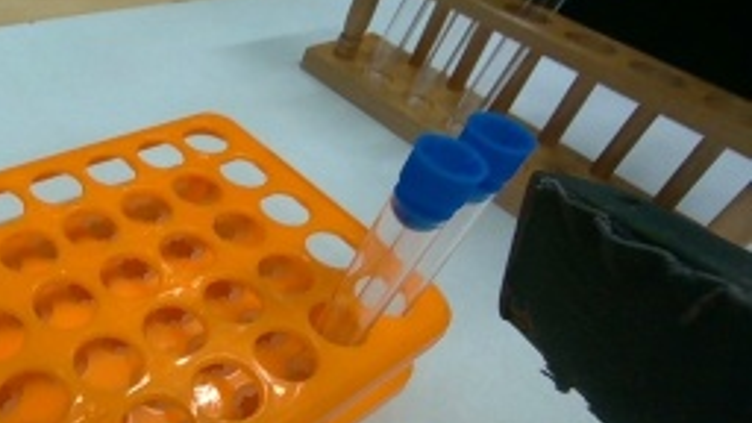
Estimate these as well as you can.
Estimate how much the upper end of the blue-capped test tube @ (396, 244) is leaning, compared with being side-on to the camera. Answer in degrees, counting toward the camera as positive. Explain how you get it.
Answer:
Ends: upper (461, 141); lower (333, 343)
Axis, lower to upper (right, down, forward): x=0.36, y=-0.66, z=-0.66
Result: 44
